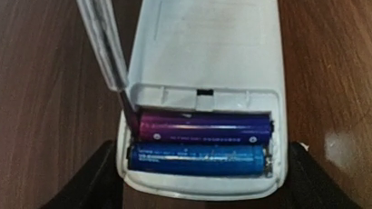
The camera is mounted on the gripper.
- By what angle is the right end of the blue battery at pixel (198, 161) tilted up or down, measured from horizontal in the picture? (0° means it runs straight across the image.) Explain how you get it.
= Ends: right (268, 160); left (128, 156)
Result: down by 2 degrees
